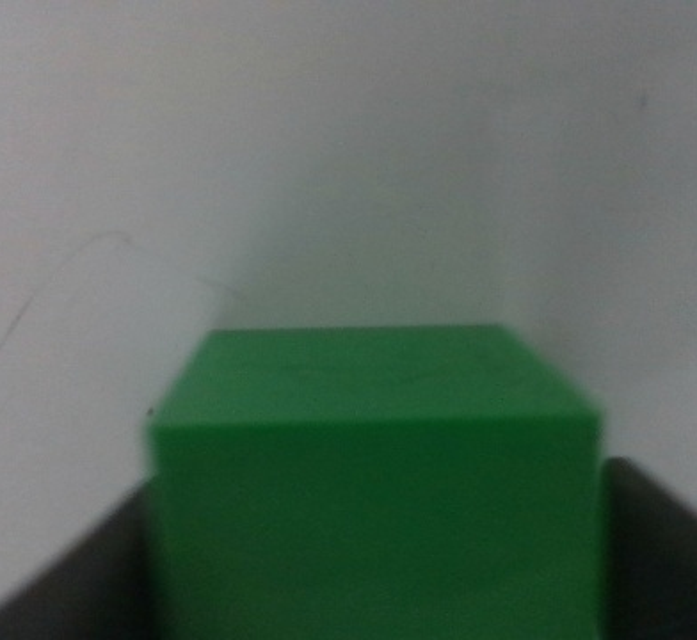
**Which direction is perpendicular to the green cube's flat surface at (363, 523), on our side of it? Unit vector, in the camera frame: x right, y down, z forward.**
(0.06, 0.16, -0.99)

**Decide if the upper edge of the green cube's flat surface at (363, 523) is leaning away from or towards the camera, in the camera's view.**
Towards

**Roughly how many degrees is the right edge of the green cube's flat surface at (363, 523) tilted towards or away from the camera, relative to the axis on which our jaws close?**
Away by 5 deg

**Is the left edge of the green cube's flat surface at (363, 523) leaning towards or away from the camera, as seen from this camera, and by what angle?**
Towards by 5 deg

